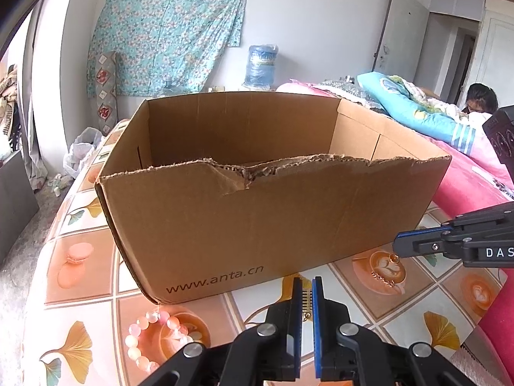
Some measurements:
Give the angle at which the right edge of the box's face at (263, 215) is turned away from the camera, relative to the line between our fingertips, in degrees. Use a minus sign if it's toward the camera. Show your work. Normal (right, down, forward): x=0.31, y=0.56, z=-0.77
Line between the fingertips: x=0.98, y=-0.01, z=-0.20
Result: 27
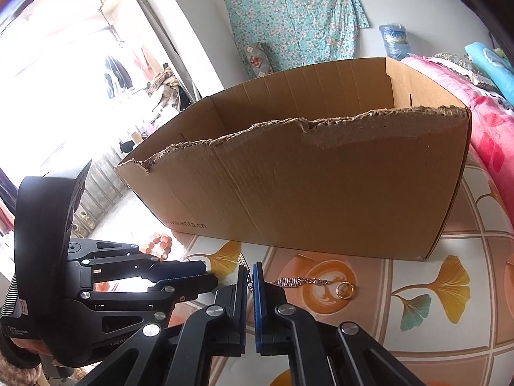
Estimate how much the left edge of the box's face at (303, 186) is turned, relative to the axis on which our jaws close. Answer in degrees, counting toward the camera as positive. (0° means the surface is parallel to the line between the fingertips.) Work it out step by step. Normal (right, down, forward): x=-0.36, y=0.69, z=-0.62
Line between the fingertips: x=1.00, y=0.01, z=0.04
Result: -23
